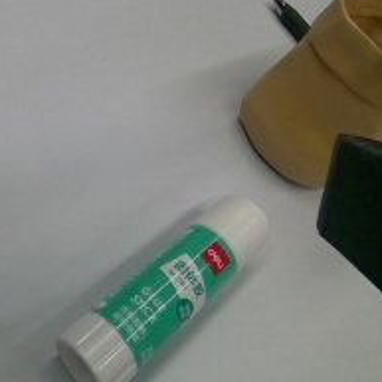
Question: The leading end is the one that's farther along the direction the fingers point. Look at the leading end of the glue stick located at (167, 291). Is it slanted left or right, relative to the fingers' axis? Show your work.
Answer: Ends: right (260, 210); left (71, 373)
Axis, left to right (right, down, forward): (0.63, -0.47, 0.62)
Fingers: (-0.23, -0.40, 0.89)
Result: Right.

